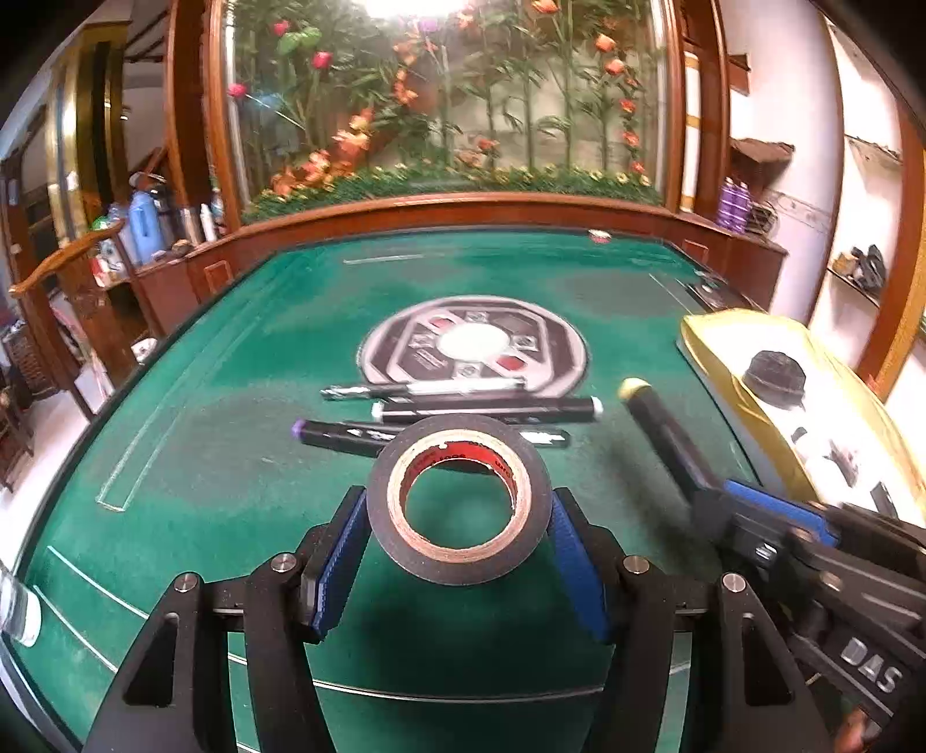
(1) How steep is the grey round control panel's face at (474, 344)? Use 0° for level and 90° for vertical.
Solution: 0°
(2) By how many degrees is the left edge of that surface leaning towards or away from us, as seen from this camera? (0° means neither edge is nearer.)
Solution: 2° away
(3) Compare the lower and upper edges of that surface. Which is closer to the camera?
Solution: Lower
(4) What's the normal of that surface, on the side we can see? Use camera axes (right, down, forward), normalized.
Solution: [-0.03, -0.80, -0.60]
